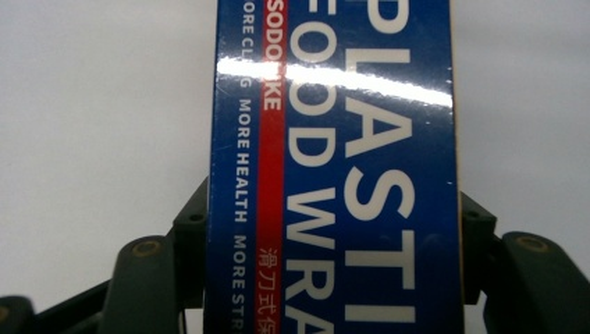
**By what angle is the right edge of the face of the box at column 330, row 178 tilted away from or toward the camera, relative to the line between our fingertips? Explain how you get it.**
Normal (right, down, forward): x=-0.03, y=-0.07, z=-1.00
Line between the fingertips: x=1.00, y=0.01, z=0.01
Result: toward the camera by 2 degrees

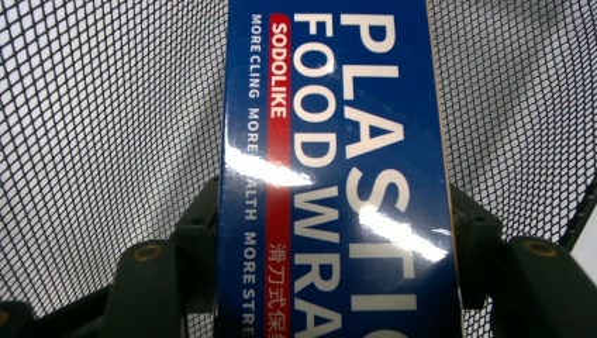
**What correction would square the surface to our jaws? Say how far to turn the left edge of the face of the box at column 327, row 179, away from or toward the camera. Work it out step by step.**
Normal (right, down, forward): x=0.01, y=-0.18, z=-0.98
Line between the fingertips: x=1.00, y=0.01, z=0.01
Result: 0 degrees

